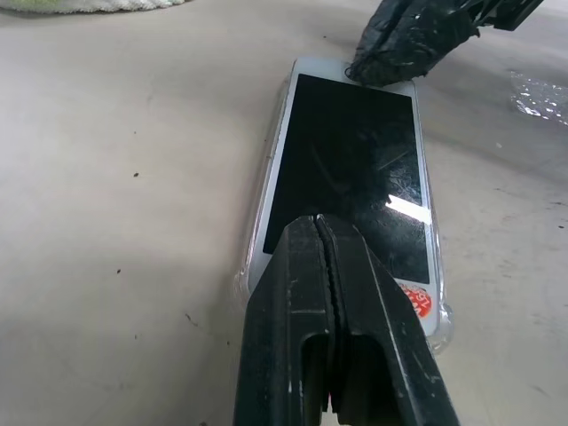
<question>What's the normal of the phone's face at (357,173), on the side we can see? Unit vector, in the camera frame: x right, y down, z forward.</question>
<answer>x=0.13, y=-0.57, z=-0.81</answer>
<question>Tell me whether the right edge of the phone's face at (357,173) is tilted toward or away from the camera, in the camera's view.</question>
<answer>Away from the camera.</answer>
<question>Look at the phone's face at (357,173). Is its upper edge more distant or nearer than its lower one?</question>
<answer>More distant.</answer>
